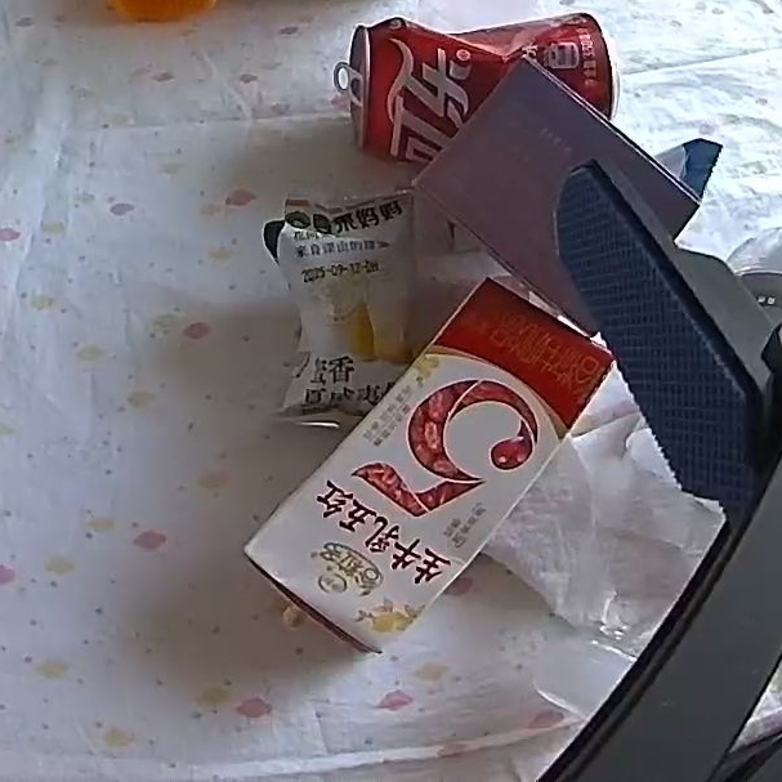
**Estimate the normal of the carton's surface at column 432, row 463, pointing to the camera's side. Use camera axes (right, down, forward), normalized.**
[0.05, -0.23, -0.97]

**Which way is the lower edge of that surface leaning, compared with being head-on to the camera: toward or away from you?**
toward

